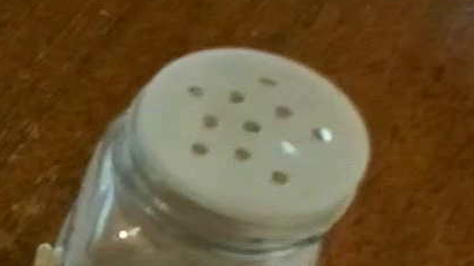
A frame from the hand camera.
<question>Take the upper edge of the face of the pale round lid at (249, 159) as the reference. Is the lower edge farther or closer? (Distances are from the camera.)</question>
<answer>Closer</answer>
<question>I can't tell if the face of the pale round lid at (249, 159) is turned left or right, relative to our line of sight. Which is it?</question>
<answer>Right</answer>
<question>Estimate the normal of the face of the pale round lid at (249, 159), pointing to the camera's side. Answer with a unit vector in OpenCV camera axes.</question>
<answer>(0.34, -0.58, -0.74)</answer>
